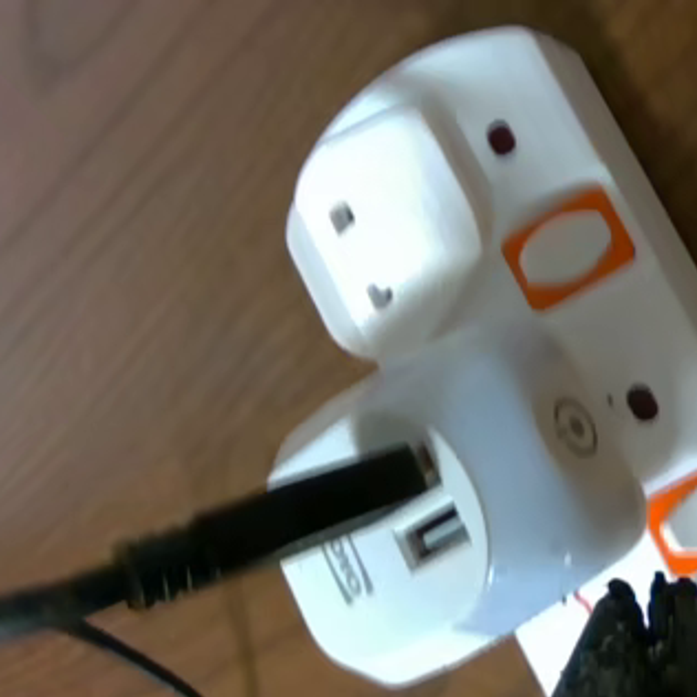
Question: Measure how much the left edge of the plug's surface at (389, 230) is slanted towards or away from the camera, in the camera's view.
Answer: Away from the camera by 46°.

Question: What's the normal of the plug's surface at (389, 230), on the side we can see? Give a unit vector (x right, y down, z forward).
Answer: [-0.75, 0.16, -0.64]

